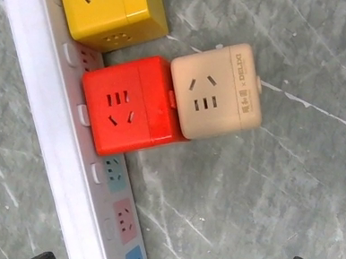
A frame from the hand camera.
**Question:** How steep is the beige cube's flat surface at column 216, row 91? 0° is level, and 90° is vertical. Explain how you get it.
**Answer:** Normal (right, down, forward): (-0.19, -0.03, -0.98)
Up: (-0.17, -0.05, -0.98)
Result: 2°

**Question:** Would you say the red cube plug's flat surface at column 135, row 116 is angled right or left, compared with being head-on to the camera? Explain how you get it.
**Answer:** Normal (right, down, forward): (-0.23, 0.00, -0.97)
Result: left

